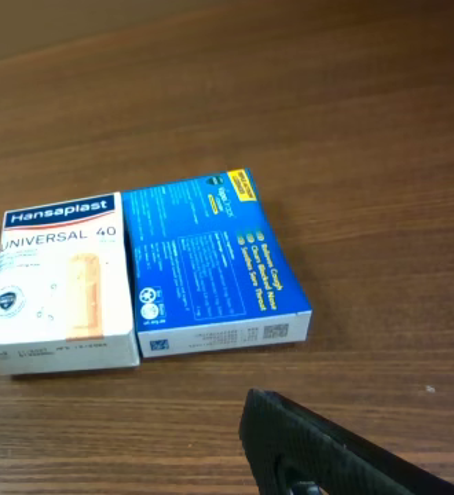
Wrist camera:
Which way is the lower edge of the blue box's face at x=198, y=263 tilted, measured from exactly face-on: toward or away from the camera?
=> Toward the camera.
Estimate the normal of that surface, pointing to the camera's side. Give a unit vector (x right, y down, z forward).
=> [0.03, -0.66, -0.75]
